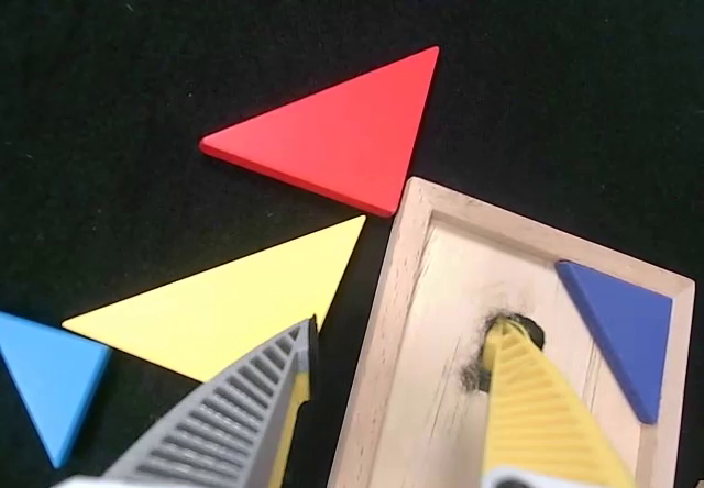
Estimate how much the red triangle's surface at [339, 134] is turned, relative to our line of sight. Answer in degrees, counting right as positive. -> 14
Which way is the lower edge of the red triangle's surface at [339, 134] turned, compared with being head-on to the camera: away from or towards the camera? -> towards the camera
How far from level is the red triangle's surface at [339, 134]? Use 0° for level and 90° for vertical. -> 2°
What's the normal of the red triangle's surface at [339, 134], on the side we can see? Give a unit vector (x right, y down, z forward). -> x=0.24, y=-0.18, z=-0.95
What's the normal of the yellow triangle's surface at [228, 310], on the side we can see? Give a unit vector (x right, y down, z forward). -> x=0.24, y=-0.16, z=-0.96
